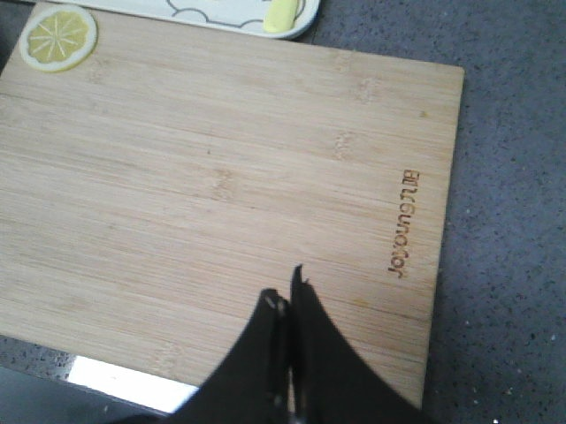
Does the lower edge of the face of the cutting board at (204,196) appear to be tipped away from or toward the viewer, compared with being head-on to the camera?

Toward the viewer

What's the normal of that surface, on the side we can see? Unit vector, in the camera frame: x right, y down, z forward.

(-0.05, -0.31, -0.95)

